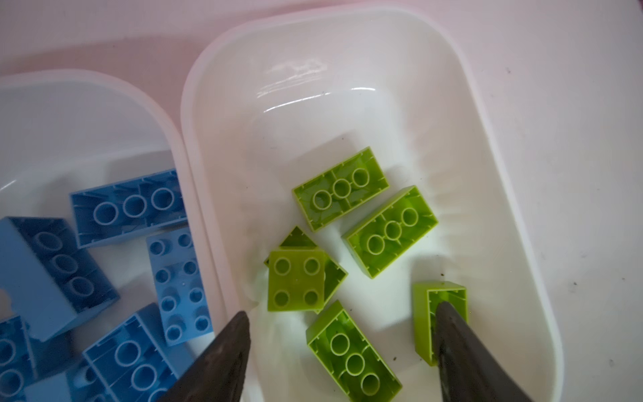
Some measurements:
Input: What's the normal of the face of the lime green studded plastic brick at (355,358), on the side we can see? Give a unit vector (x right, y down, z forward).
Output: [0.09, -0.03, -1.00]
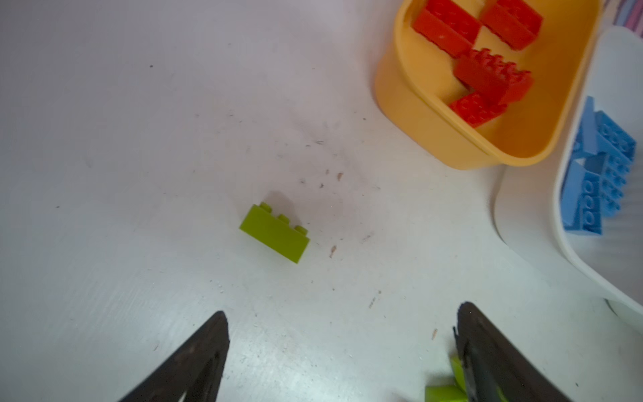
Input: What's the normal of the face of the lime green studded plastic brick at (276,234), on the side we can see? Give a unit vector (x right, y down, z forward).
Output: [0.19, -0.08, -0.98]
